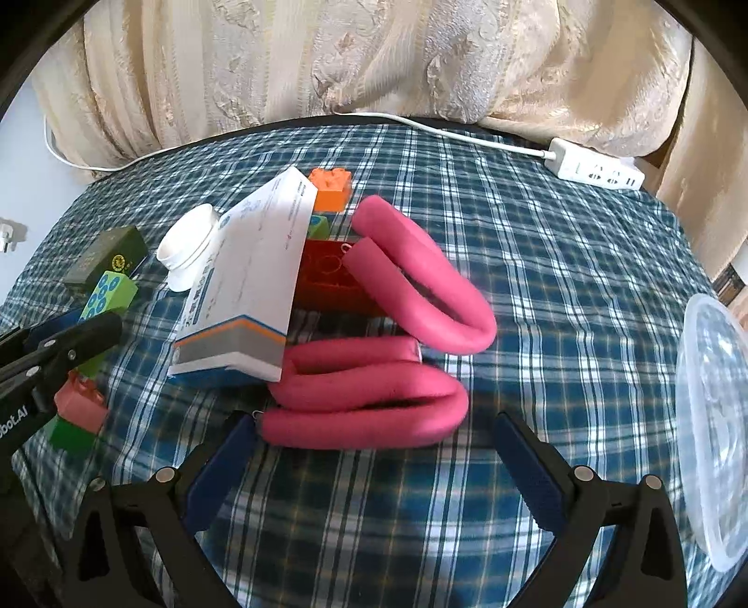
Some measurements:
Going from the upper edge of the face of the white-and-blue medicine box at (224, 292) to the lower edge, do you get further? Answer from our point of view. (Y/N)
N
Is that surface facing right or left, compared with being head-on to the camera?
Left.
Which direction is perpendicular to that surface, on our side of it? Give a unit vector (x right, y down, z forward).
x=-0.47, y=-0.45, z=-0.76
